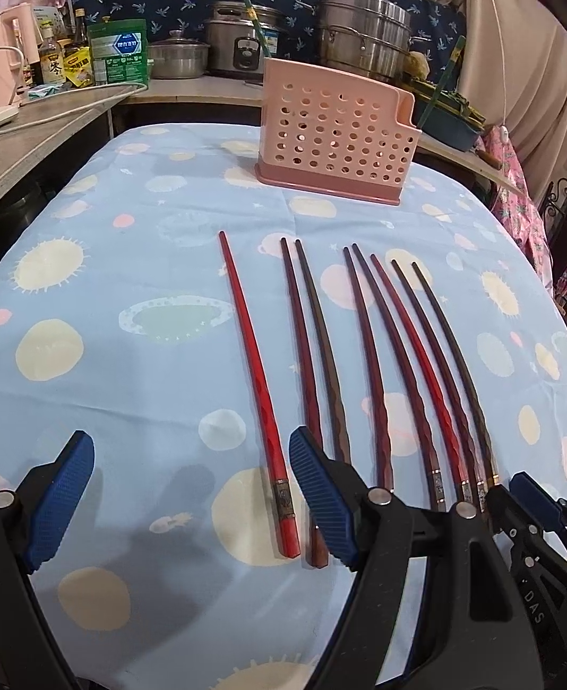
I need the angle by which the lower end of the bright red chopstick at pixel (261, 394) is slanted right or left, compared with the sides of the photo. Right by 12 deg.
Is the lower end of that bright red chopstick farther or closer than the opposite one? Closer.
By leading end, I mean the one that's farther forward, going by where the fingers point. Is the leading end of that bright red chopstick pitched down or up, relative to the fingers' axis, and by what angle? Up by 39 deg.
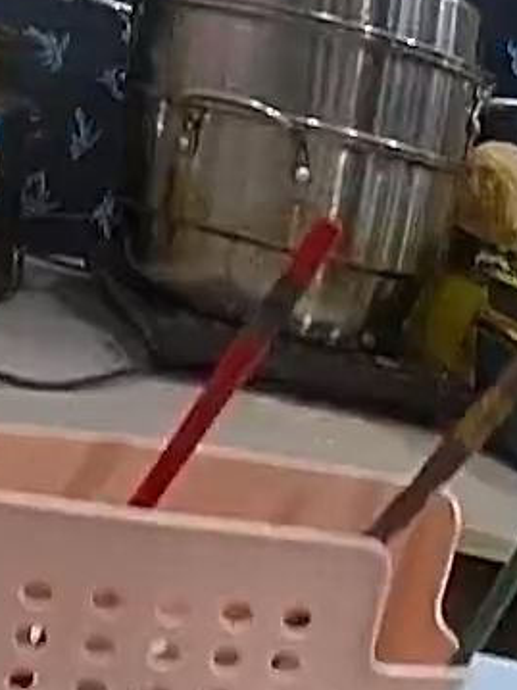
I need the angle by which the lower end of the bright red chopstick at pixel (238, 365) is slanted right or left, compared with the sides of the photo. Left by 35 deg.
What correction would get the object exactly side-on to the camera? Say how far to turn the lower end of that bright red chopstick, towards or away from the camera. Turn it towards the camera by 4 deg.
